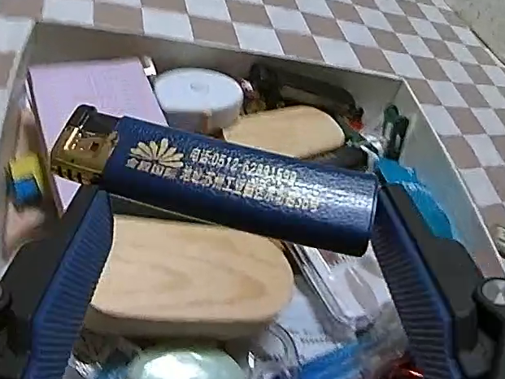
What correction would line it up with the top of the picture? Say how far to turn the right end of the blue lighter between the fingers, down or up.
Turn it up by 16 degrees
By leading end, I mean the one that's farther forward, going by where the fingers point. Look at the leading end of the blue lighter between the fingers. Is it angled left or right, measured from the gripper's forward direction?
Left
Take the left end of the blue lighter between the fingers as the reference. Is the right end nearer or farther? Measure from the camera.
Nearer
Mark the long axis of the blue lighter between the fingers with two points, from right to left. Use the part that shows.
x=373, y=222 and x=56, y=134
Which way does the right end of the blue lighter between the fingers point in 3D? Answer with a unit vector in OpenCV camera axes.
[0.95, 0.26, -0.17]
